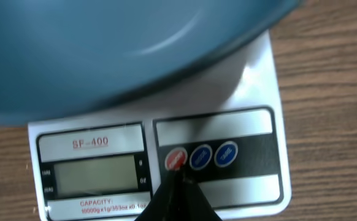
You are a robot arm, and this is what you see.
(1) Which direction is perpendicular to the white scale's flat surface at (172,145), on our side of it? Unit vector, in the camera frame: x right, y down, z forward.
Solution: [-0.10, -0.01, -1.00]
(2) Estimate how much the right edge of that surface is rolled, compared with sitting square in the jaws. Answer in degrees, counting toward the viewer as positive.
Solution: 5
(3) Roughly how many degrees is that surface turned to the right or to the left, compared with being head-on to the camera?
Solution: 7 degrees left
